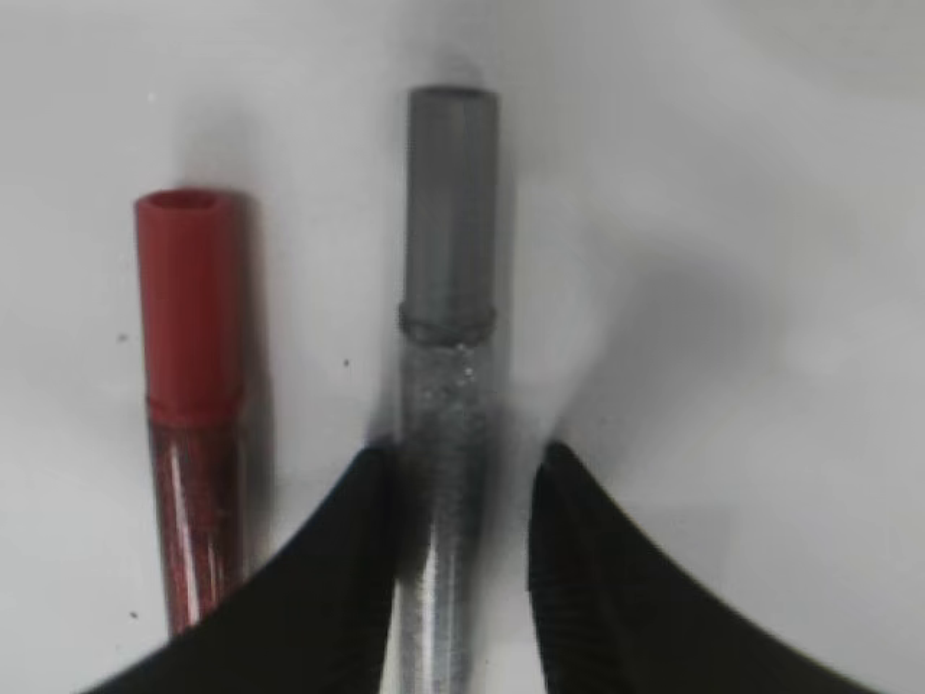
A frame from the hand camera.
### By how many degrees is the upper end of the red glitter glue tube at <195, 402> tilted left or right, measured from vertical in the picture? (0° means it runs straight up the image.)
left by 2 deg

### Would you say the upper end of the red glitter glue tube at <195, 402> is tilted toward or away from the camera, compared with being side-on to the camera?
toward

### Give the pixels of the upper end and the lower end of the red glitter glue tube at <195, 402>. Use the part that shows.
<189, 189> and <201, 629>

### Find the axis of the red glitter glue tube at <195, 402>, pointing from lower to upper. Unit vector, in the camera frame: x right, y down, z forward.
(0.11, -0.92, -0.39)

